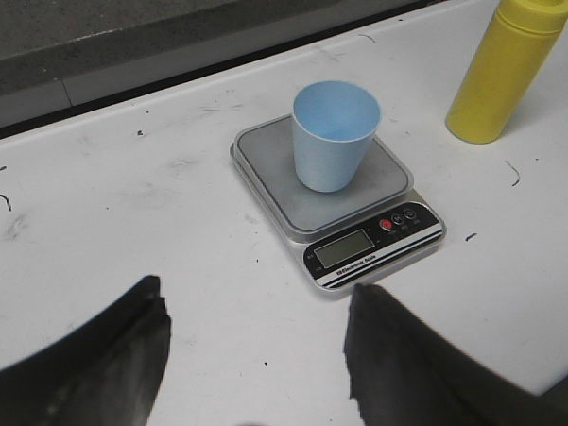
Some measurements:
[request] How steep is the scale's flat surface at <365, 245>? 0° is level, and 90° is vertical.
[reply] 6 degrees
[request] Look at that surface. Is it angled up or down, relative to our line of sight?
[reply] up
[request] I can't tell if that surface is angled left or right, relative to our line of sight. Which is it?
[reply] right
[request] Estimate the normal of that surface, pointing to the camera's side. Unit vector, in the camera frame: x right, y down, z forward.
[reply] x=0.12, y=-0.51, z=-0.85
